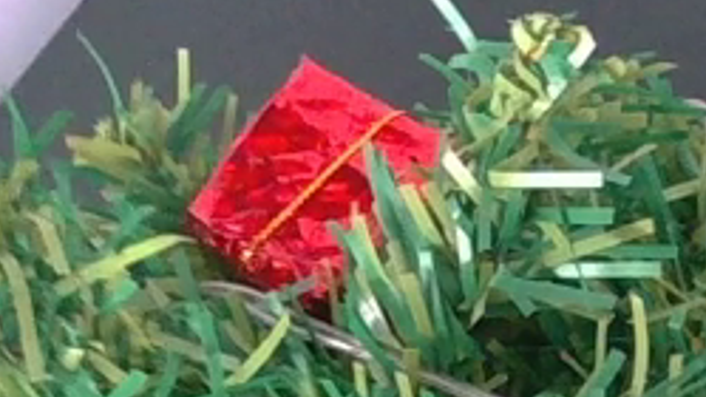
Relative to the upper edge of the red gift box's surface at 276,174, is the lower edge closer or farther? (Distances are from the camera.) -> closer
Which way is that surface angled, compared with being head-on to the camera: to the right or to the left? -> left
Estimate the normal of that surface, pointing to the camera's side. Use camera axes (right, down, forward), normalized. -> x=-0.26, y=-0.49, z=-0.83
